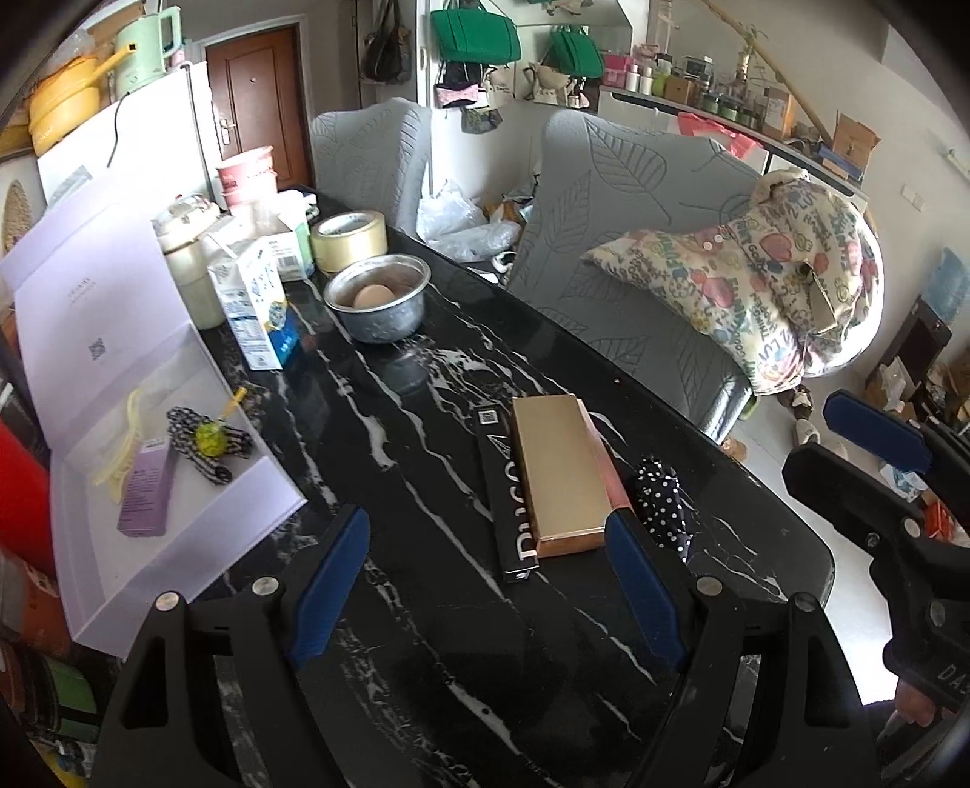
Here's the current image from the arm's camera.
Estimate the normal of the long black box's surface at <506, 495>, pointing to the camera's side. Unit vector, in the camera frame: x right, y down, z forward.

x=-0.07, y=-0.66, z=-0.75

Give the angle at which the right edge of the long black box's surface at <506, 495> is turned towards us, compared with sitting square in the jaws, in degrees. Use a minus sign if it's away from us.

5

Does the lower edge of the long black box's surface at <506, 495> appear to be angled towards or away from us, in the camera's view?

Towards

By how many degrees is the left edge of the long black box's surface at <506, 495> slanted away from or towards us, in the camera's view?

2° away

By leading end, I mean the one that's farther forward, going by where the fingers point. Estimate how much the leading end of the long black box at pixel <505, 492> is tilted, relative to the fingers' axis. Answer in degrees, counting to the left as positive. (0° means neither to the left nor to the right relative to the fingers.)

11

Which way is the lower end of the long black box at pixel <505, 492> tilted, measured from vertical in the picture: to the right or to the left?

Right

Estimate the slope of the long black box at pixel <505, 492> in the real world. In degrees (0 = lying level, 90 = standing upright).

0°

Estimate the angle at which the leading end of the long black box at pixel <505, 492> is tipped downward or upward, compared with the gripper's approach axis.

35° up

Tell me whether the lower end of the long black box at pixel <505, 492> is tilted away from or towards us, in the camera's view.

Towards

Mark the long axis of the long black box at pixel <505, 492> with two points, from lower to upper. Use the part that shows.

<524, 580> and <485, 403>

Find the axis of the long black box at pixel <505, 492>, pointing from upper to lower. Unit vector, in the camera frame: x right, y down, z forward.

x=0.17, y=0.73, z=-0.66

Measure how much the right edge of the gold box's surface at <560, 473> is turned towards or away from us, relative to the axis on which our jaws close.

0°

